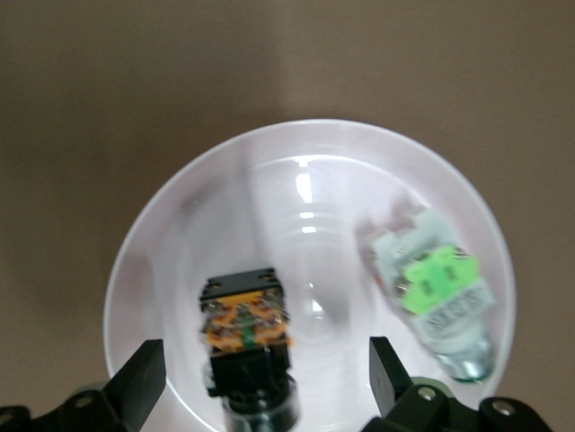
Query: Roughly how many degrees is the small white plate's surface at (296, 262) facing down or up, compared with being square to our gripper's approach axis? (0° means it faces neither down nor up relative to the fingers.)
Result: Down by 3°
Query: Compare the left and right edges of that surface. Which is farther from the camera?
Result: The right edge
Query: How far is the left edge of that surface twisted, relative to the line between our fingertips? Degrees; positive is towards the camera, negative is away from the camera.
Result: 7
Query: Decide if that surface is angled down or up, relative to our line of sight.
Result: Down
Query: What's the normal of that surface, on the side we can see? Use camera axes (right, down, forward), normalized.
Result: [0.12, 0.16, -0.98]
